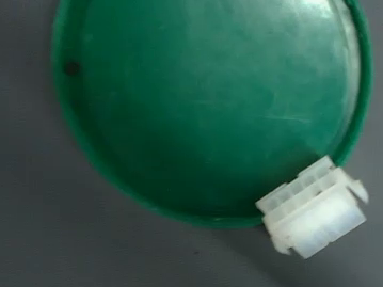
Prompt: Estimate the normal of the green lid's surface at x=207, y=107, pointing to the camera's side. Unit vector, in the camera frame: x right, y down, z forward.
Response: (-0.13, 0.18, -0.98)

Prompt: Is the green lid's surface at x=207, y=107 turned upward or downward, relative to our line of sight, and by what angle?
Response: 8 degrees down

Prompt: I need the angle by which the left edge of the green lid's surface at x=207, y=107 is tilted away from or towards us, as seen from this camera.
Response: 6 degrees away

